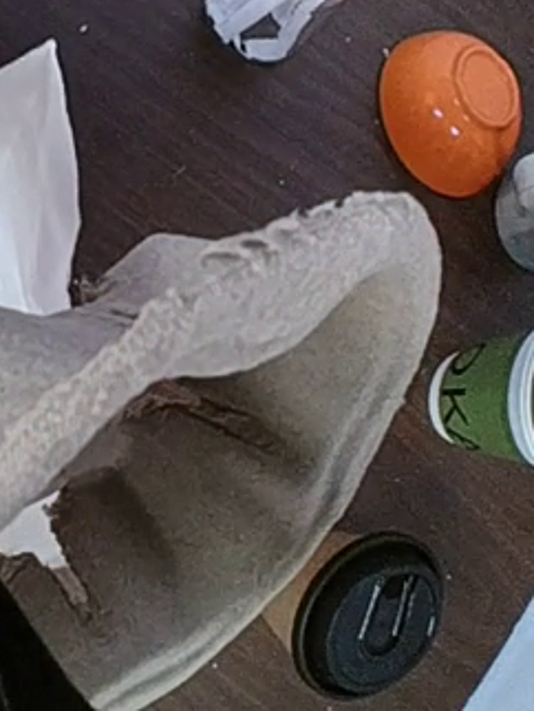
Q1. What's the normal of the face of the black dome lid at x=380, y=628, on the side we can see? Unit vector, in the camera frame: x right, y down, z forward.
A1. [0.38, 0.01, -0.92]

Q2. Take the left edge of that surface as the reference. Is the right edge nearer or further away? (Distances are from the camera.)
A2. Further away.

